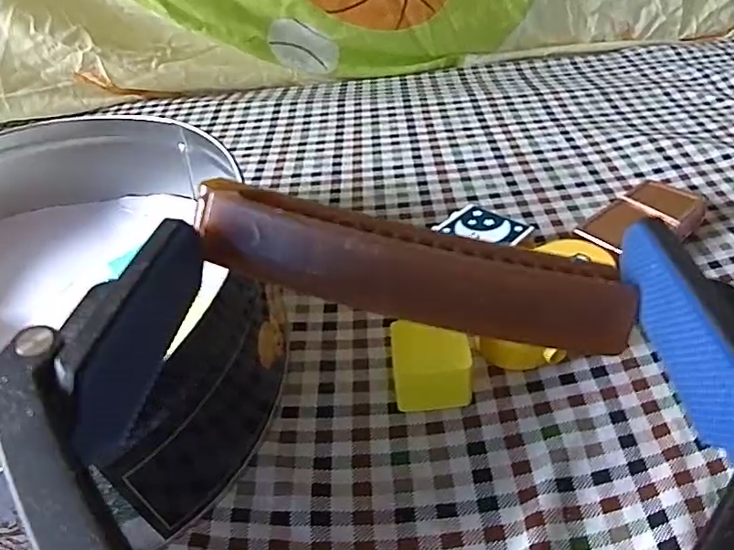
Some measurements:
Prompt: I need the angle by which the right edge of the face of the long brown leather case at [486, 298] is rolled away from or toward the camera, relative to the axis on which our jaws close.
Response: 8° toward.

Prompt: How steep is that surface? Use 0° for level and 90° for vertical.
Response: 58°.

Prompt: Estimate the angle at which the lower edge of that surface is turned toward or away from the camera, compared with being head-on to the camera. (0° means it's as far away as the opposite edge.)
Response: 11° away.

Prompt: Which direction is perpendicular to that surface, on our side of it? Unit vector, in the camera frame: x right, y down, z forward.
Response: x=-0.21, y=0.15, z=-0.97

